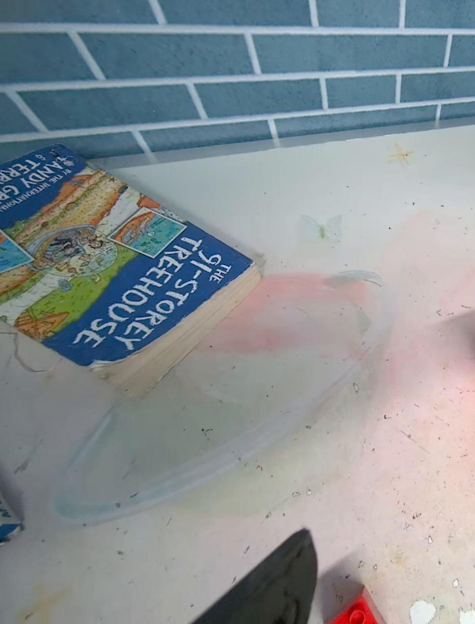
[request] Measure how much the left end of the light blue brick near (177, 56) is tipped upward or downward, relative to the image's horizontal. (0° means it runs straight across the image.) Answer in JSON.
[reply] {"direction": "none", "degrees": 0}
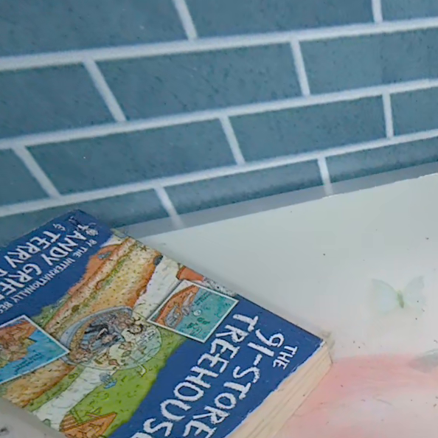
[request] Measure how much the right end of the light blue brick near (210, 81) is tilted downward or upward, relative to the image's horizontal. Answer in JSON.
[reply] {"direction": "up", "degrees": 7}
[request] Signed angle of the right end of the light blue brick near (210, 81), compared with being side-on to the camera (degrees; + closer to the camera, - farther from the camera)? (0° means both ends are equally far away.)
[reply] 0
